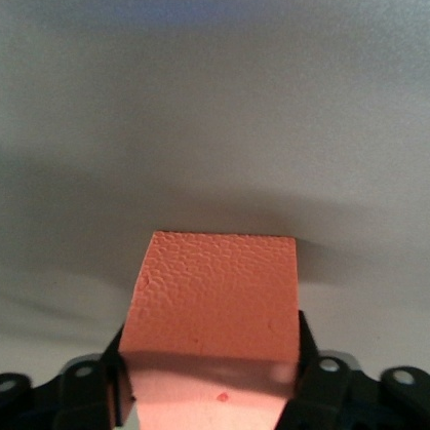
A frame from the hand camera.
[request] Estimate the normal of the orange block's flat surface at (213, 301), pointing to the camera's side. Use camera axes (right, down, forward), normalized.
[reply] x=-0.01, y=-0.77, z=-0.63
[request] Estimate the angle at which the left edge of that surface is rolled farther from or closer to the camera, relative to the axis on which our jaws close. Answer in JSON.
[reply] {"direction": "closer", "degrees": 2}
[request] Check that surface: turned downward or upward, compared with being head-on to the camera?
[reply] Up
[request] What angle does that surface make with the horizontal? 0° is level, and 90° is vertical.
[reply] 86 degrees
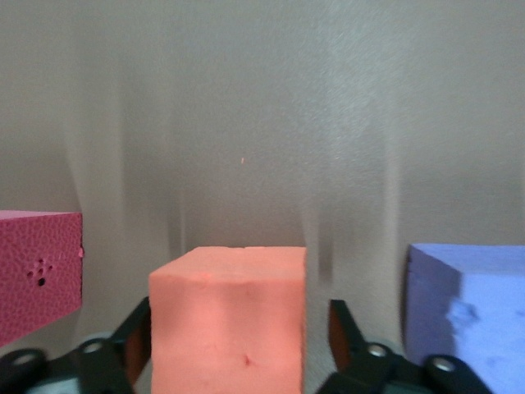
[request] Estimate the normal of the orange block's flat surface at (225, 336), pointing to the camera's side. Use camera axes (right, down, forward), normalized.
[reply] x=-0.12, y=0.02, z=-0.99
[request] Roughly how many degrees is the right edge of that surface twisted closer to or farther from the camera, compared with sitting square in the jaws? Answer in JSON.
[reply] {"direction": "closer", "degrees": 6}
